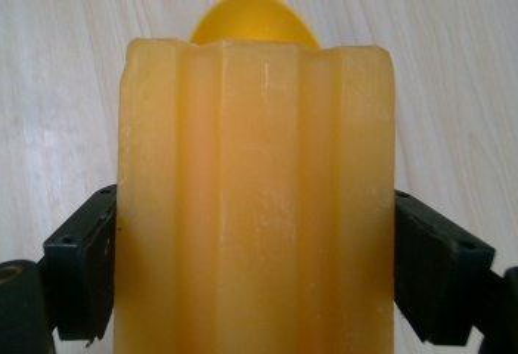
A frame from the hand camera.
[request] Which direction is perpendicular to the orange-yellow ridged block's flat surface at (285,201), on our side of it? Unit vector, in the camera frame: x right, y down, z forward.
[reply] [0.21, -0.03, -0.98]
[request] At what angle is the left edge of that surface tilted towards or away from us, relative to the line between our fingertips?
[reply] towards us by 4 degrees
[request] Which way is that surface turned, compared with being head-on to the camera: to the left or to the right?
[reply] to the right
